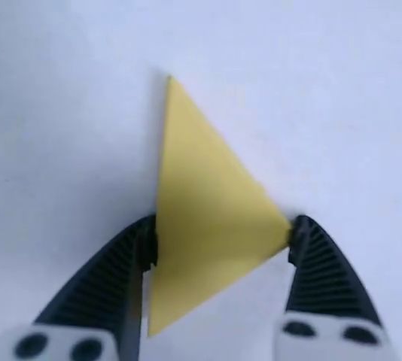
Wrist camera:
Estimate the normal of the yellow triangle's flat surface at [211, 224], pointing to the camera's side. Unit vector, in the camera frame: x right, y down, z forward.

[0.06, 0.39, -0.92]

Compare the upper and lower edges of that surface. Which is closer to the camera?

The upper edge.

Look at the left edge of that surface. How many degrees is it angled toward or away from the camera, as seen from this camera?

6° toward the camera.

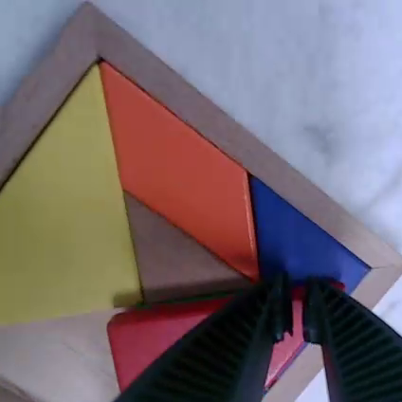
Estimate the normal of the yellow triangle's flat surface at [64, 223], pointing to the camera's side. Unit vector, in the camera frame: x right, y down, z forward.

[-0.03, 0.19, -0.98]

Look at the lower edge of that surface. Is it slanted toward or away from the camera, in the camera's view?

Away from the camera.

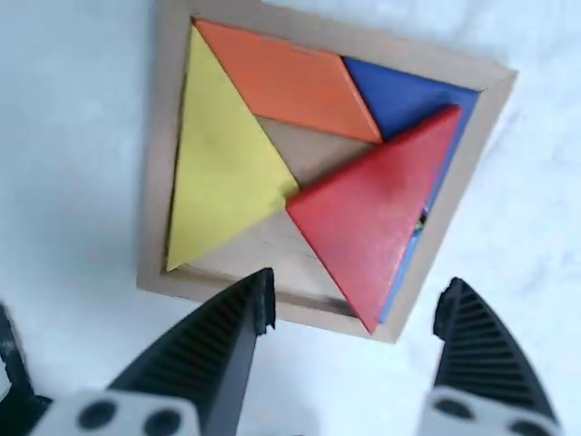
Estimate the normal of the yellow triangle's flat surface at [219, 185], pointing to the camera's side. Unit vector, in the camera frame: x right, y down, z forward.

[0.04, 0.49, -0.87]

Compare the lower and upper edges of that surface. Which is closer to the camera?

The upper edge.

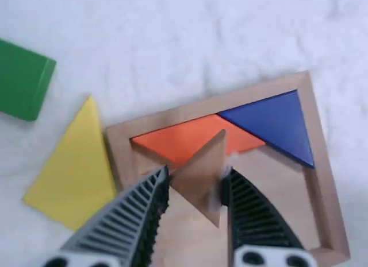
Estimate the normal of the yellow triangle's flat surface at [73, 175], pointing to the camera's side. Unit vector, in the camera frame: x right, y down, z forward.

[0.08, 0.19, -0.98]

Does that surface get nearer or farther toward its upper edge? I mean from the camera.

Nearer.

